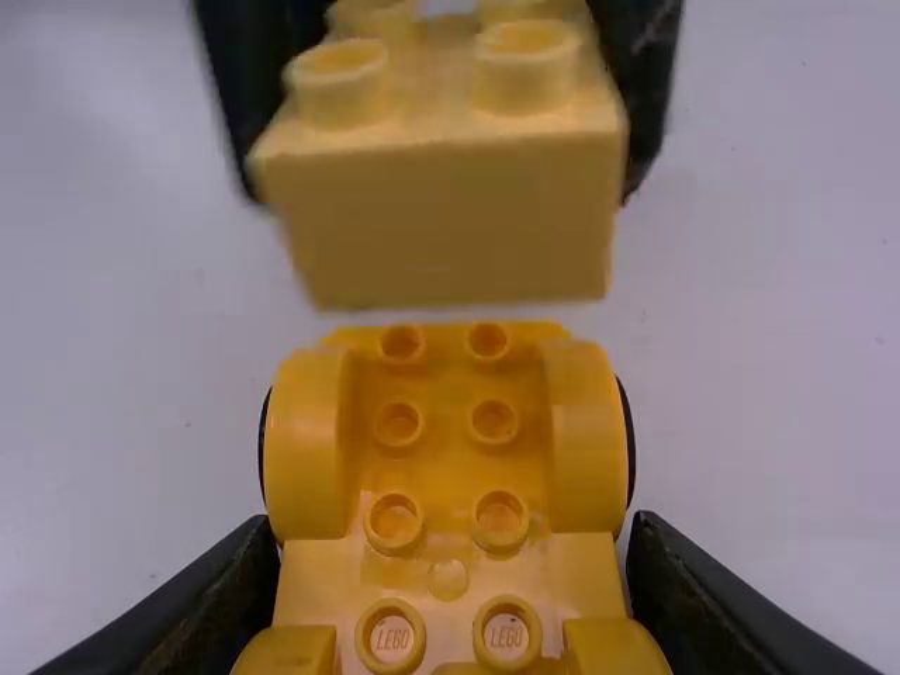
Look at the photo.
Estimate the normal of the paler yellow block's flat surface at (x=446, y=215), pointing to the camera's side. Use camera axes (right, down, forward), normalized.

(-0.04, 0.65, -0.76)

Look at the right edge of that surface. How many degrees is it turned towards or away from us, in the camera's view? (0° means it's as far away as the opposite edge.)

3° towards

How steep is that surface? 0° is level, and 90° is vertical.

76°

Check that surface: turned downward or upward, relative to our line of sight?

down

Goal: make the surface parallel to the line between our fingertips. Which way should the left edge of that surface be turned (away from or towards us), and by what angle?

turn it 2° towards us

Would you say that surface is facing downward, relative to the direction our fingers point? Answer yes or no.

yes

